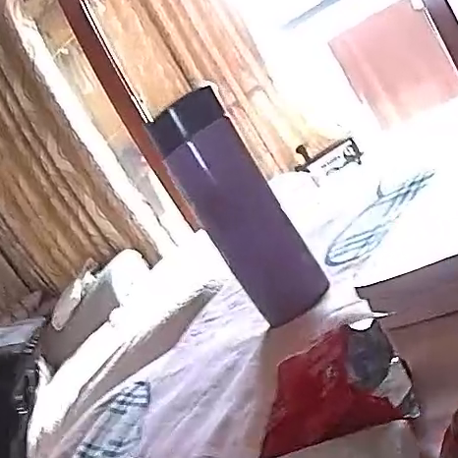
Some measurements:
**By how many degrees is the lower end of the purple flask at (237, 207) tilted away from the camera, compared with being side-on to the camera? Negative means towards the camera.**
2

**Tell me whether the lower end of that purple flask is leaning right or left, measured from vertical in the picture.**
right

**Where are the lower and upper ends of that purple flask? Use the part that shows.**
(302, 314) and (180, 98)

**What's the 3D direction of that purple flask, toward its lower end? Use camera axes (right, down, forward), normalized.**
(0.54, 0.84, 0.05)

